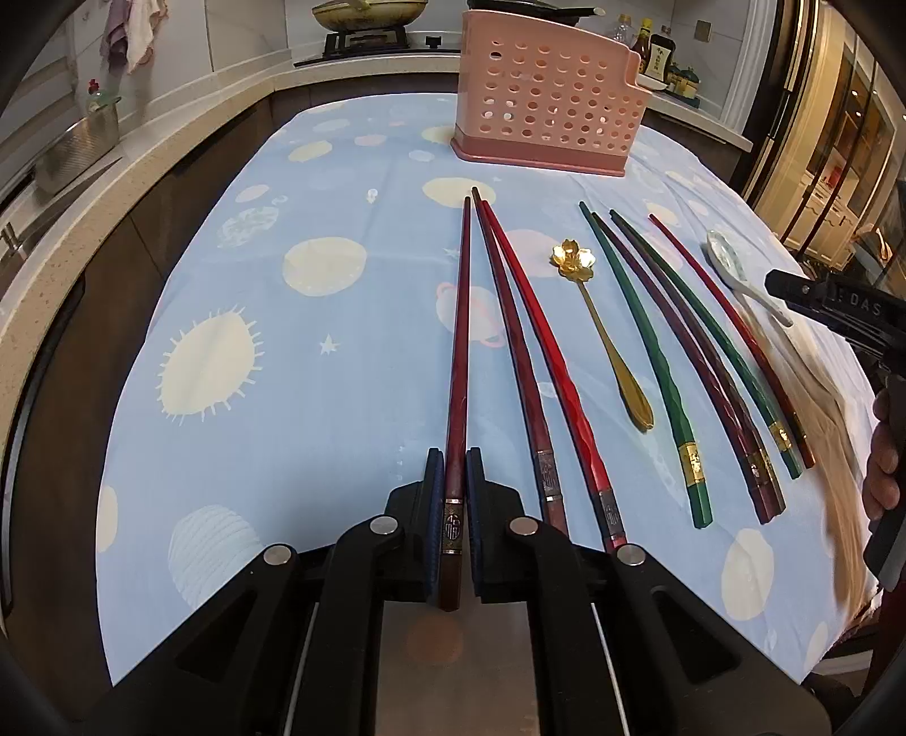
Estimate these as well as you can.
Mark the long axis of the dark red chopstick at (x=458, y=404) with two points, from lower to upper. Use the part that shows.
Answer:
(x=448, y=610) and (x=467, y=197)
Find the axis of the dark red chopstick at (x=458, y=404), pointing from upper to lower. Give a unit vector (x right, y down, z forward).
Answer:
[-0.05, 0.82, -0.56]
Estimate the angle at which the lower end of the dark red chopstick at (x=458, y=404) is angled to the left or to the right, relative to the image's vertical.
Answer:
left by 3°
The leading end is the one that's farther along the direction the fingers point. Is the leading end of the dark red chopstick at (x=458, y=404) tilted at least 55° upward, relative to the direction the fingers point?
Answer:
no
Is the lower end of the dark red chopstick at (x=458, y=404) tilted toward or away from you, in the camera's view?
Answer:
toward
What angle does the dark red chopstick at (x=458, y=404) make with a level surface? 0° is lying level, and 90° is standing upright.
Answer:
1°
